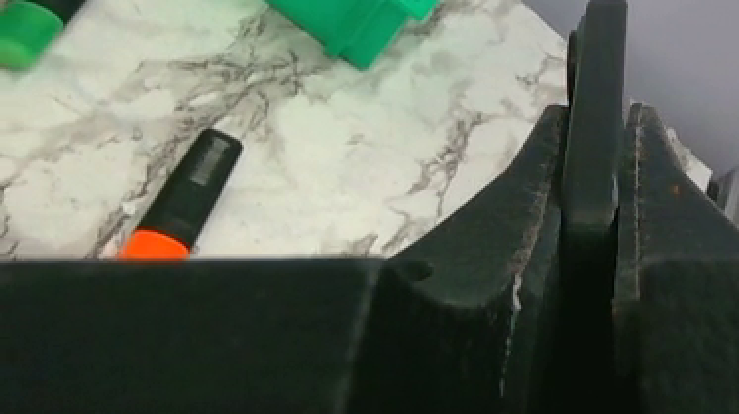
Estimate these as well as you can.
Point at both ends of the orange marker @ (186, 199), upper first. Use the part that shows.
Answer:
(226, 135) and (143, 268)
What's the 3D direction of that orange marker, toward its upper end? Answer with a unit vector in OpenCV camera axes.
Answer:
[0.24, -0.74, 0.63]
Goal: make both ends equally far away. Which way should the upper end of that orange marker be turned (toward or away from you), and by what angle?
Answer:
Turn it toward me by 36°.
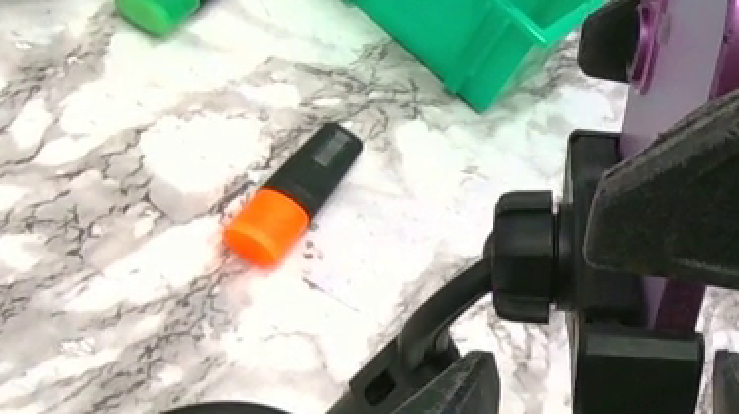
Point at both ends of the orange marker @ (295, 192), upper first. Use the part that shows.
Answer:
(347, 130) and (241, 257)
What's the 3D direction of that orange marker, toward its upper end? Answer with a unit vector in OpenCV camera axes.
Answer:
[0.37, -0.56, 0.74]
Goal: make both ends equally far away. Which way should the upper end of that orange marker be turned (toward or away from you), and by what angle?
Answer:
Turn it toward me by 46°.
